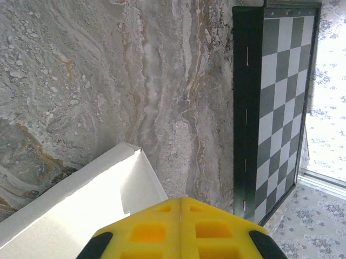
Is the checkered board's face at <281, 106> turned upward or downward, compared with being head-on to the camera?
Down.

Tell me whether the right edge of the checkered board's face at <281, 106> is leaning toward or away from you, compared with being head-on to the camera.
Away.

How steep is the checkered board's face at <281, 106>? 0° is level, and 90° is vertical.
0°.

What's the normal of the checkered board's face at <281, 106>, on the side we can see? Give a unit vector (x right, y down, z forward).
x=0.66, y=0.22, z=-0.72

